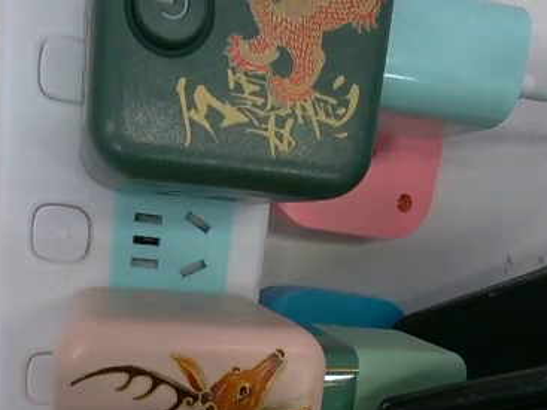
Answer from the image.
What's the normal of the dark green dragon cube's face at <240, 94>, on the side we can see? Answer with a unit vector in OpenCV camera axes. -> x=0.32, y=0.00, z=-0.95
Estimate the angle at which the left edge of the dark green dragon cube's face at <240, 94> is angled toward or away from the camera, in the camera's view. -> 16° toward the camera
